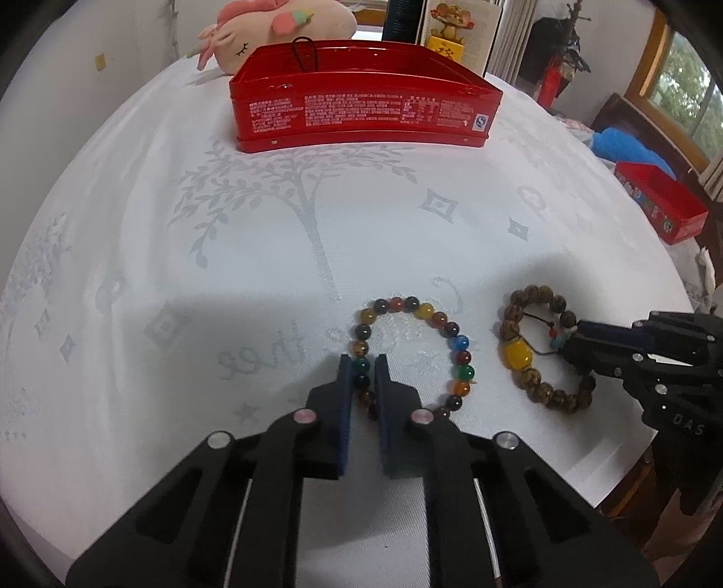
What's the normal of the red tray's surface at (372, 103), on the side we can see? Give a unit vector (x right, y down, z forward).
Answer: [0.20, 0.84, -0.50]
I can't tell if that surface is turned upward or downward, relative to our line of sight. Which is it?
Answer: downward
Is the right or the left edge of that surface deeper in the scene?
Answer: the right edge
